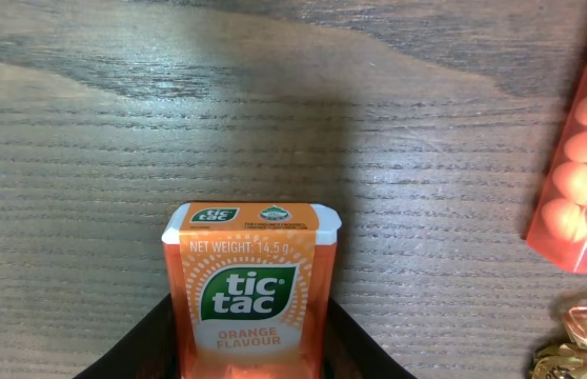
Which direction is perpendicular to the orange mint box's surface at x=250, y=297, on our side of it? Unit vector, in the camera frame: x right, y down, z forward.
x=0.17, y=0.28, z=-0.94
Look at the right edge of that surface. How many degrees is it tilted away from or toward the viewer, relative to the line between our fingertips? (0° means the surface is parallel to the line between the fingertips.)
6° away from the viewer
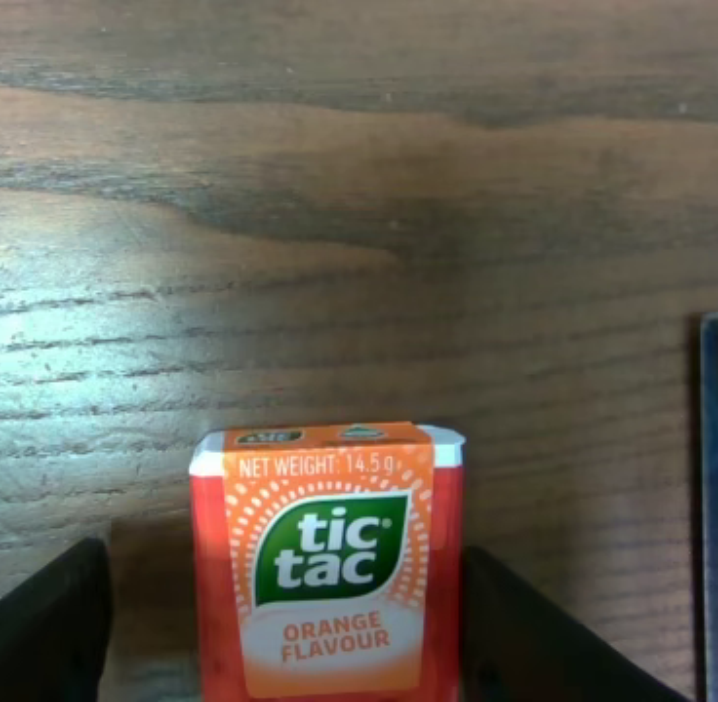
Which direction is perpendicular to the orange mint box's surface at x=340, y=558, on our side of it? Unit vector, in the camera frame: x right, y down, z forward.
x=0.19, y=0.02, z=-0.98
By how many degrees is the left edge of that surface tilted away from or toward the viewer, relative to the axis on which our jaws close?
7° toward the viewer
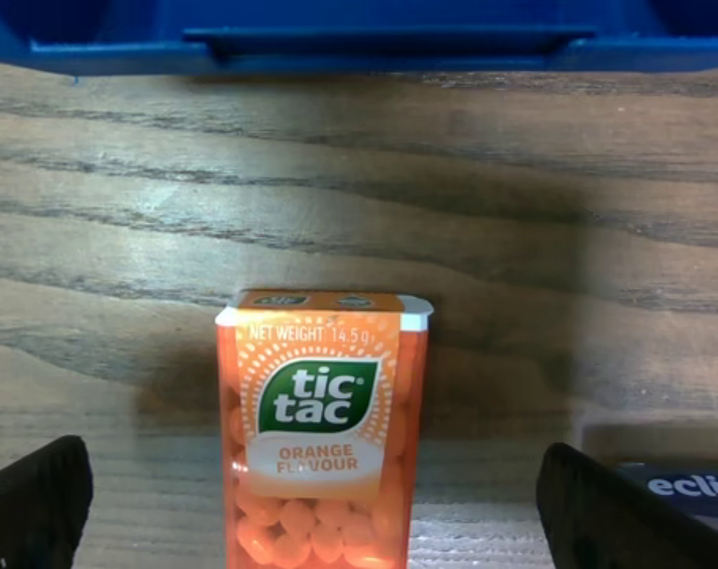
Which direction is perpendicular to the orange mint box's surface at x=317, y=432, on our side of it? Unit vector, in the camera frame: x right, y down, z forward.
x=0.06, y=0.21, z=-0.98
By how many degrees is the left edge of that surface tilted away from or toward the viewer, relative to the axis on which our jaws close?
1° toward the viewer
